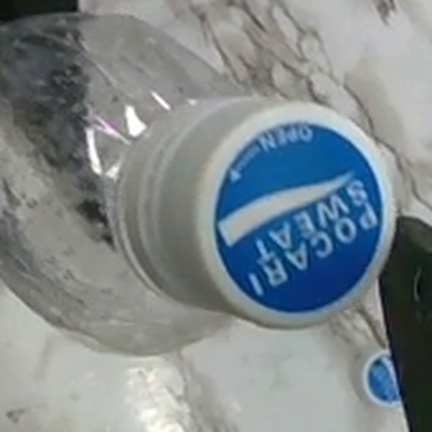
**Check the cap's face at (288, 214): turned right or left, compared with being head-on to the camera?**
Right.

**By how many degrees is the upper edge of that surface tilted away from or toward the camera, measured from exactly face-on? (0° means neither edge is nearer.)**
Toward by 5°.

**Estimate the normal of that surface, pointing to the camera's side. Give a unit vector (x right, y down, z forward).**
[0.40, 0.09, -0.91]

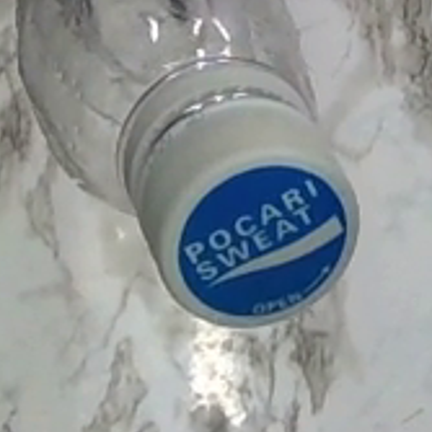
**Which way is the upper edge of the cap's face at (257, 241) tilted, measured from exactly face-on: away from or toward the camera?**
Toward.

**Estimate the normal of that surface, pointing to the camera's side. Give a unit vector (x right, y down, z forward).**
[0.23, 0.54, -0.81]

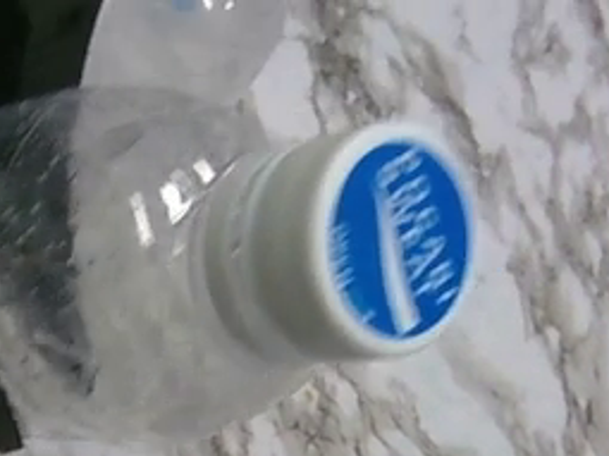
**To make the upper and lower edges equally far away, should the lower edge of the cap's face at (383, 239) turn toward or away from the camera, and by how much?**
Turn it away from the camera by 8°.

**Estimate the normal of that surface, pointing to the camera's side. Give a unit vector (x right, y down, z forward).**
[0.58, -0.12, -0.81]

